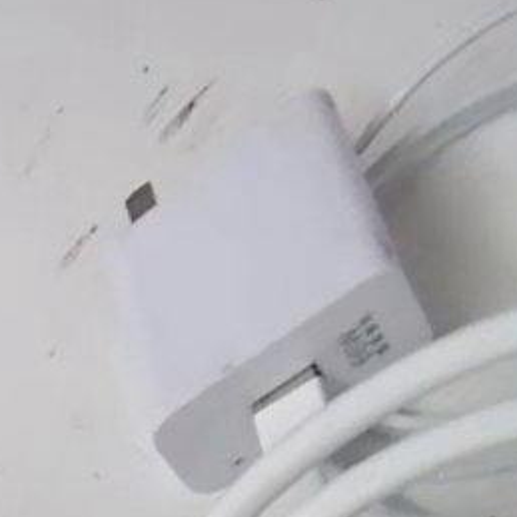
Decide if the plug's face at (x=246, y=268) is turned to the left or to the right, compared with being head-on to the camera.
left

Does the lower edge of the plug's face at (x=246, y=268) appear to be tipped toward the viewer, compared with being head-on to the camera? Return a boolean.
true

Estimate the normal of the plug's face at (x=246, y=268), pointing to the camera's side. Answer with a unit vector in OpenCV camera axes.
x=-0.41, y=-0.59, z=-0.70

